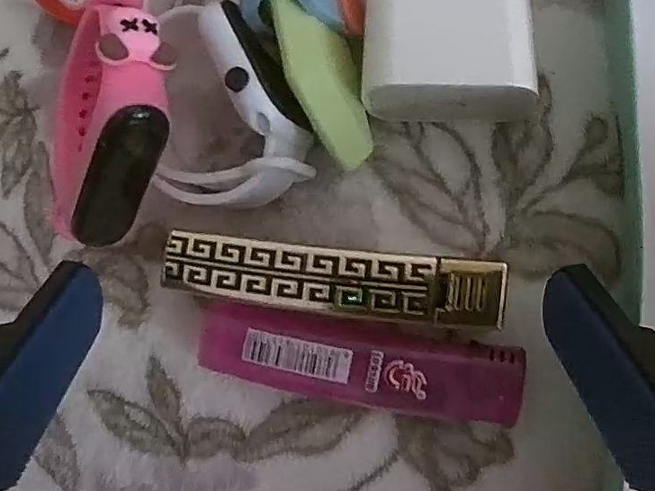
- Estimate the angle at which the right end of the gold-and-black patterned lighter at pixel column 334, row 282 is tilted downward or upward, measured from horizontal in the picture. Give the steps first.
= Ends: right column 505, row 298; left column 164, row 255
Result: downward by 7 degrees
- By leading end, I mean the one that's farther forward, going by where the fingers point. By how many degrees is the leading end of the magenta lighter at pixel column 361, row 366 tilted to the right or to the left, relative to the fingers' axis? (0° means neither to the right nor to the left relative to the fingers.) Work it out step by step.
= Ends: left column 201, row 327; right column 524, row 390
Axis, right to left (right, down, forward): x=-0.97, y=-0.18, z=0.19
Fingers: x=-0.02, y=-0.49, z=0.87
Result: to the left by 74 degrees
